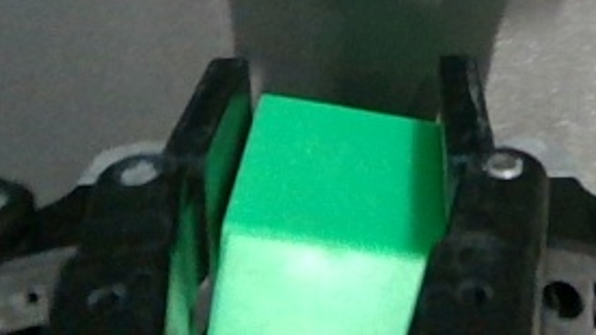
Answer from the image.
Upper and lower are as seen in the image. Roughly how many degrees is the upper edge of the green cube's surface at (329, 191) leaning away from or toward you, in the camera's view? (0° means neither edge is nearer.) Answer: away by 47°
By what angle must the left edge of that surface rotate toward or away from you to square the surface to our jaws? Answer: turn it away from me by 6°
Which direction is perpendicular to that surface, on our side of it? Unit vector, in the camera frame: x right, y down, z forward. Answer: [0.03, -0.75, -0.66]
